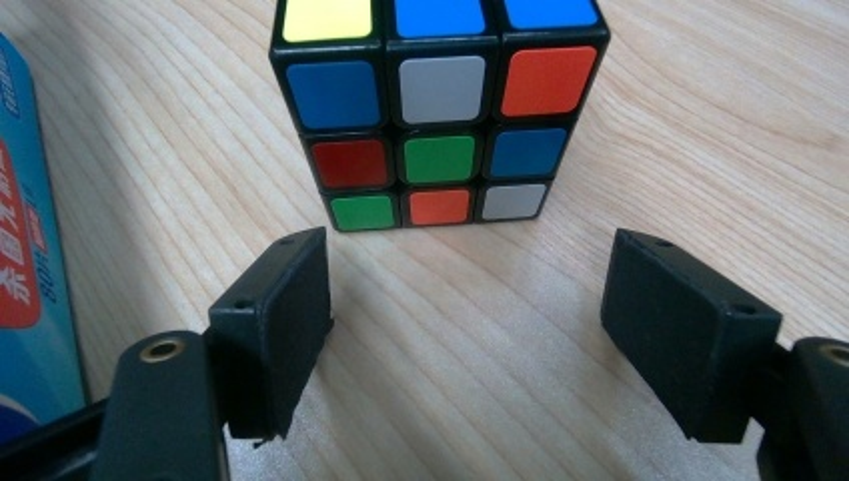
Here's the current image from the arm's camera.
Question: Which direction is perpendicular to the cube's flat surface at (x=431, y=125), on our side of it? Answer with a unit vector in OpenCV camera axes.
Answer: x=0.07, y=0.87, z=-0.49

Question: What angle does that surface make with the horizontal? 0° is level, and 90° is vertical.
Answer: 90°.

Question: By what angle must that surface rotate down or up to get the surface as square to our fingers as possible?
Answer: Turn it up by 42°.

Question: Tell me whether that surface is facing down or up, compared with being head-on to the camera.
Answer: Down.

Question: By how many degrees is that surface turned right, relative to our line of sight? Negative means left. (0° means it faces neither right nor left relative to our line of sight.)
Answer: 7

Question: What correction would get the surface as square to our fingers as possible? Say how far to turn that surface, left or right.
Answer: Turn it left by 6°.

